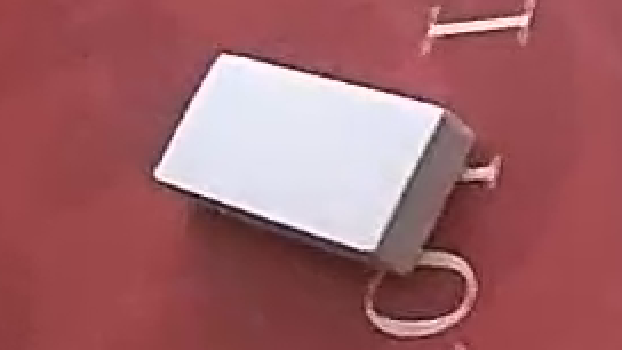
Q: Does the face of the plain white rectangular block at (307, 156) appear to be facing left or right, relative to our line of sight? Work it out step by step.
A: Normal (right, down, forward): (-0.56, -0.43, -0.71)
Result: Left
